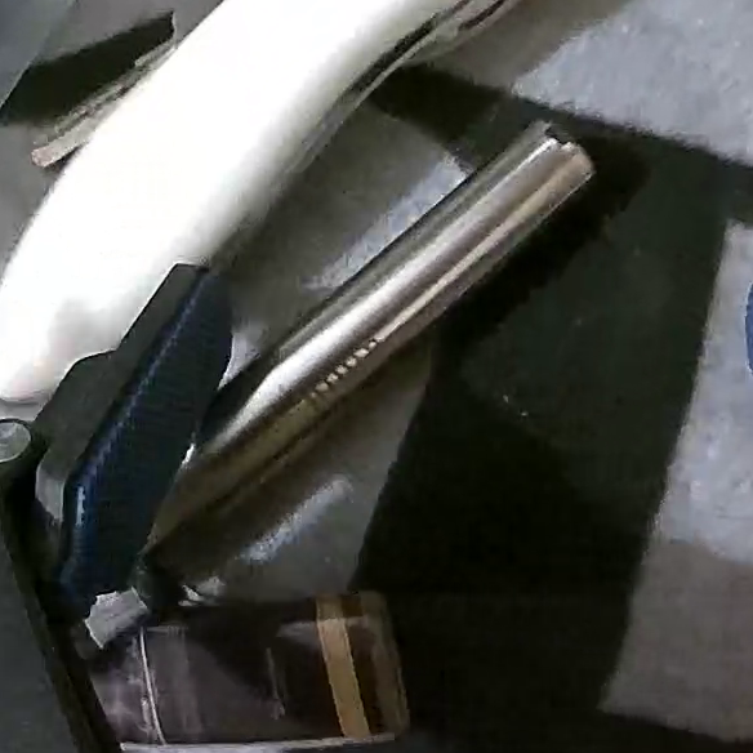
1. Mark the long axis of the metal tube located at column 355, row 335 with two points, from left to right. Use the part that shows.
column 139, row 527 and column 568, row 134
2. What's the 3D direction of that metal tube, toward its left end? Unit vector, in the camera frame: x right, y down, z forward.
(-0.72, 0.69, 0.01)
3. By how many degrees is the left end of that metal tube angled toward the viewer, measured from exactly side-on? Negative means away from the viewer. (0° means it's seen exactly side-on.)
0
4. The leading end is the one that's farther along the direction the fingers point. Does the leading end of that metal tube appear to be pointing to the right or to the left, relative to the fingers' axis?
right
